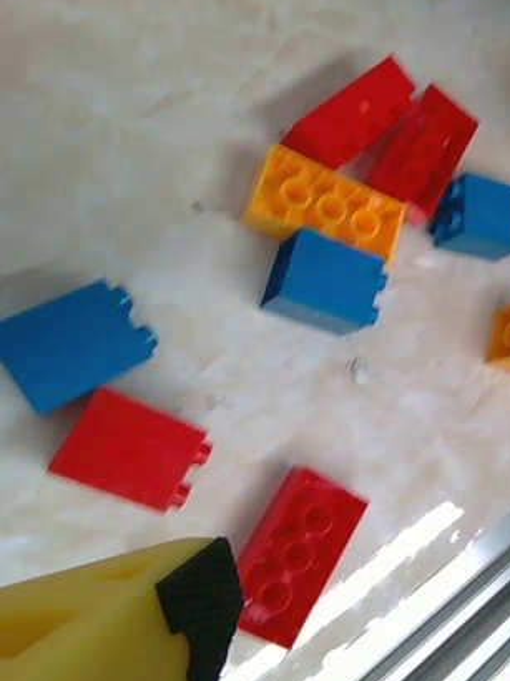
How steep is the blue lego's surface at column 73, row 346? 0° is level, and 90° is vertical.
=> 1 deg
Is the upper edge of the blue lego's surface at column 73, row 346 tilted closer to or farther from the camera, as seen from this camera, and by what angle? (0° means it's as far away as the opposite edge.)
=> 7 deg farther
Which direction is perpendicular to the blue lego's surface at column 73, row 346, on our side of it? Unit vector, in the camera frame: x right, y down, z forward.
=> x=0.22, y=-0.14, z=-0.97
